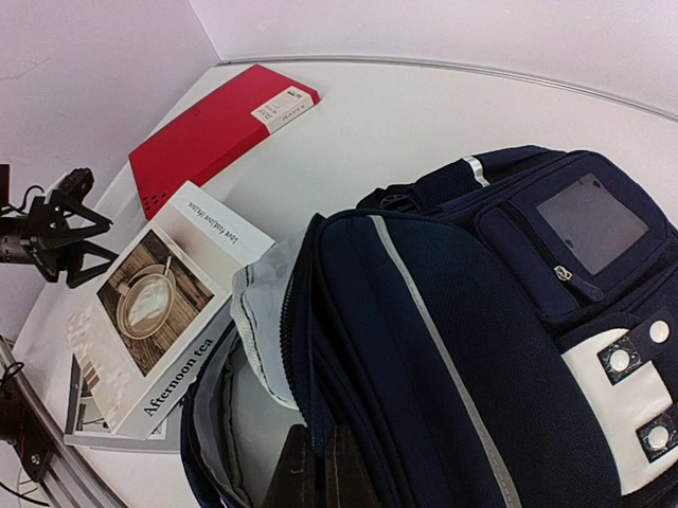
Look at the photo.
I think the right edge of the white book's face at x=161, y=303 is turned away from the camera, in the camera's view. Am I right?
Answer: No.
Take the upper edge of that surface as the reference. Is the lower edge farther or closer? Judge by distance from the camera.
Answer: Closer.
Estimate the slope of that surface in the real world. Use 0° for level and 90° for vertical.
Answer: 0°.
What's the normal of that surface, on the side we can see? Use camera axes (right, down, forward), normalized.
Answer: x=-0.24, y=-0.50, z=-0.83
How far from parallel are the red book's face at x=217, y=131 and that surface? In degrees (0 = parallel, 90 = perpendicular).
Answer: 3°.
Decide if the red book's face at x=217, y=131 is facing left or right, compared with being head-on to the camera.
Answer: Left.
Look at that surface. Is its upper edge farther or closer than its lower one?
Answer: Farther.
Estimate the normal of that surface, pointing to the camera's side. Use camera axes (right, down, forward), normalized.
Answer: x=-0.29, y=-0.52, z=-0.80
